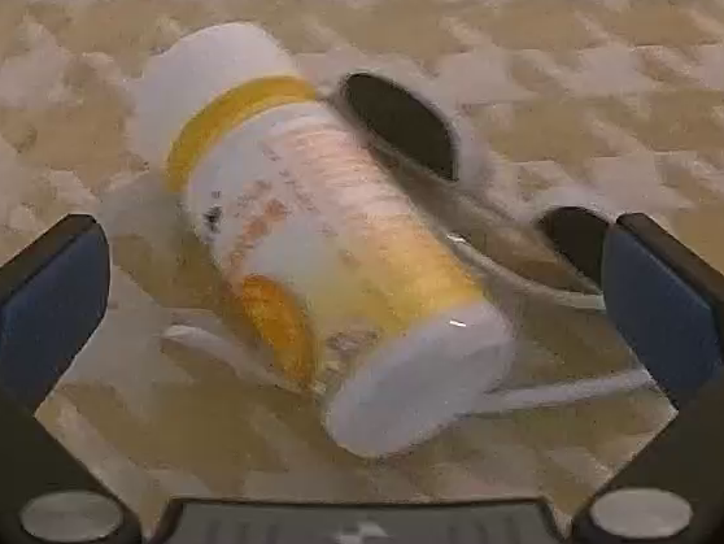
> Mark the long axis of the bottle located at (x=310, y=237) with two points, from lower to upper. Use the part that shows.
(x=445, y=429) and (x=181, y=39)
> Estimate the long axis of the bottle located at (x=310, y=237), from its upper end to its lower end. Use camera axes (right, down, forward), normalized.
[0.52, 0.75, -0.40]
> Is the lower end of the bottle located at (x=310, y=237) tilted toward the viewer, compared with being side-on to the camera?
yes
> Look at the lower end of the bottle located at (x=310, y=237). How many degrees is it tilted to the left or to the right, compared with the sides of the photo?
to the right by 34 degrees
